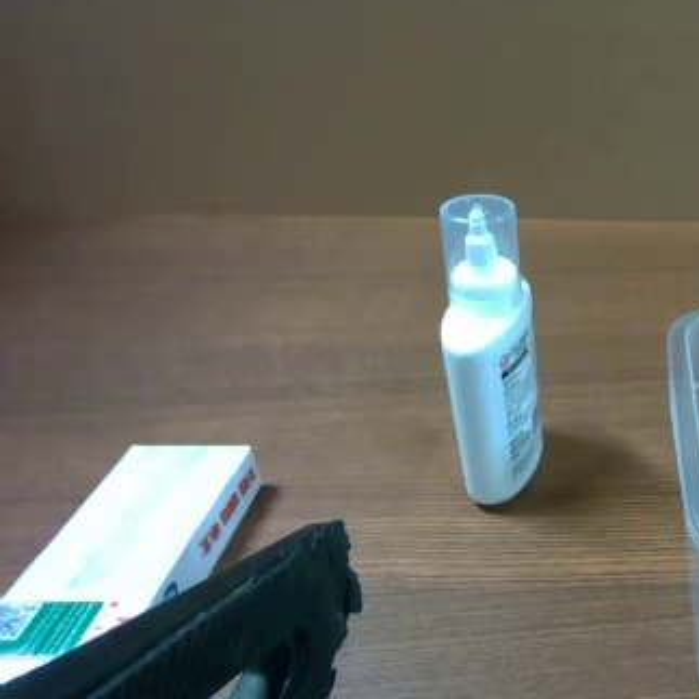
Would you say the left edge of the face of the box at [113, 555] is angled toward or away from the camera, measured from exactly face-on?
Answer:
away from the camera
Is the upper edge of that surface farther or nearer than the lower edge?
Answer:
farther
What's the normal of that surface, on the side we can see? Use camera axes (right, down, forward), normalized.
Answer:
x=-0.11, y=-0.87, z=-0.49
